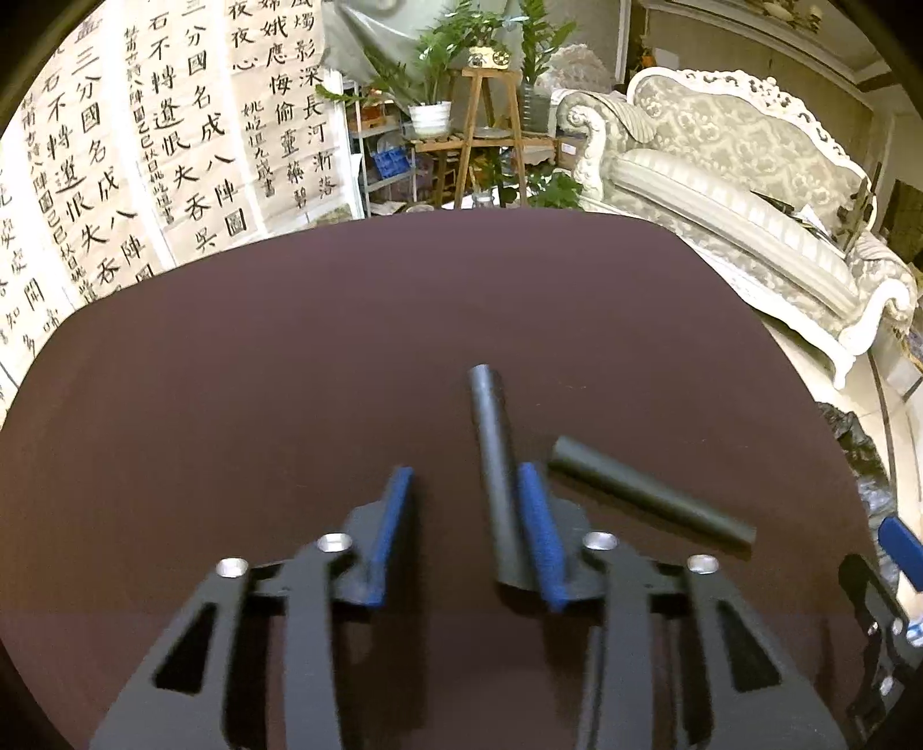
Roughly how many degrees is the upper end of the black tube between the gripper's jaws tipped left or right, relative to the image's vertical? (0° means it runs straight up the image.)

8° left

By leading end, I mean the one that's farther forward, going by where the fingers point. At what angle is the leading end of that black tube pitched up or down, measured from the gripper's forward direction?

35° up

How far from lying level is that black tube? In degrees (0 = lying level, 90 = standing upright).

0°

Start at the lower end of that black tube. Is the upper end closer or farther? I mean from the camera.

Farther

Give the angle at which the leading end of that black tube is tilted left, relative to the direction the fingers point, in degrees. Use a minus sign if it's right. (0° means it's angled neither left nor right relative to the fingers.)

5

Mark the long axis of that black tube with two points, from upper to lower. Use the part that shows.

(483, 364) and (514, 592)

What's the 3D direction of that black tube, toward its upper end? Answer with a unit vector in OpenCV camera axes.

[-0.07, -0.75, 0.66]

